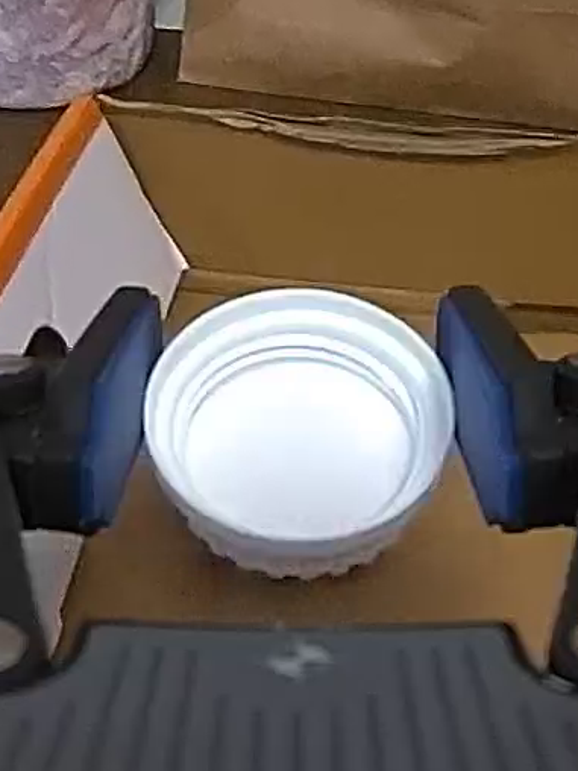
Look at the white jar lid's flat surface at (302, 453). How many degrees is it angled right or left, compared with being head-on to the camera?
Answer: 1 deg right
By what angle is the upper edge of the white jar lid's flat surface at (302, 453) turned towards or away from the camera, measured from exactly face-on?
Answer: 18 deg away
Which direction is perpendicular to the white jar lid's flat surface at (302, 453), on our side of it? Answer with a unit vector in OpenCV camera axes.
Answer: [0.01, -0.36, -0.93]
